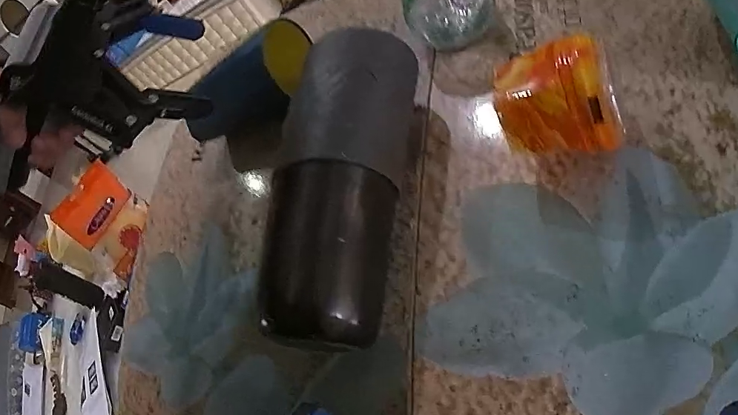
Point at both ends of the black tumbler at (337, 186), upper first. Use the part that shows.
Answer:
(372, 29) and (319, 348)
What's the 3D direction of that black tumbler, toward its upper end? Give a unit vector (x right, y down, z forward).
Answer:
(0.12, -0.94, 0.31)
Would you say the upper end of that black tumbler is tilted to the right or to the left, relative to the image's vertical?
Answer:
Right
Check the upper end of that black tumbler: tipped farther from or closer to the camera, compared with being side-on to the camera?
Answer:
Farther
